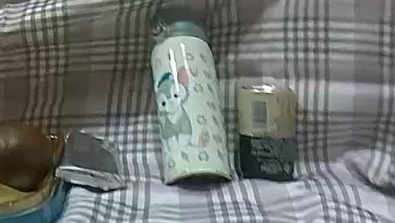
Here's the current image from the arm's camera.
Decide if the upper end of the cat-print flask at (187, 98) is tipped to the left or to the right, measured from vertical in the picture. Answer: Left.
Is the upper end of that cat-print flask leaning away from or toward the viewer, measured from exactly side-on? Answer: Away.
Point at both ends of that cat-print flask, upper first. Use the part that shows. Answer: (173, 16) and (199, 182)
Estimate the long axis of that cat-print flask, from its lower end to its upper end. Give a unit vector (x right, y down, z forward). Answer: x=-0.12, y=-0.89, z=0.44
